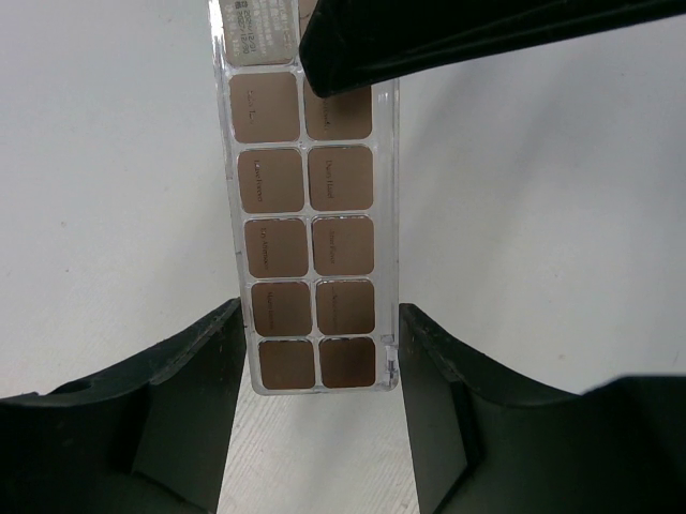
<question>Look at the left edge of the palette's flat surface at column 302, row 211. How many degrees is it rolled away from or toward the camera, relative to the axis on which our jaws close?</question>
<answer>0 degrees</answer>
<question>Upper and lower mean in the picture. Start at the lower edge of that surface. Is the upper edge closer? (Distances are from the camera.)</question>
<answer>yep</answer>
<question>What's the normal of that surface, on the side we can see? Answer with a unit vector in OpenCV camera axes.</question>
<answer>[0.01, 0.30, -0.95]</answer>
